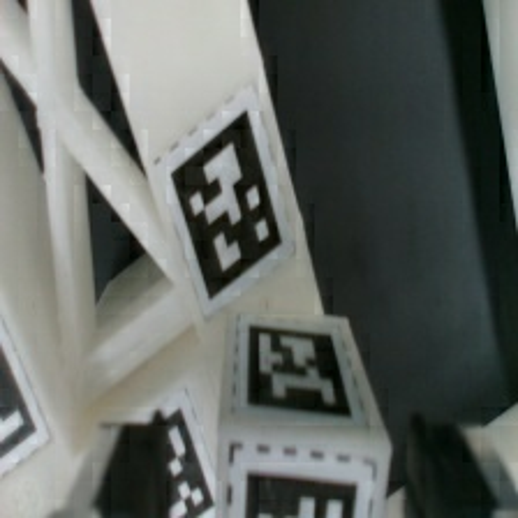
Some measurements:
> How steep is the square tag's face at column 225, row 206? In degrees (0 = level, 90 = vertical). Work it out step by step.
Normal (right, down, forward): x=0.00, y=0.34, z=-0.94
Up: x=0.02, y=0.34, z=-0.94
Result: 2°
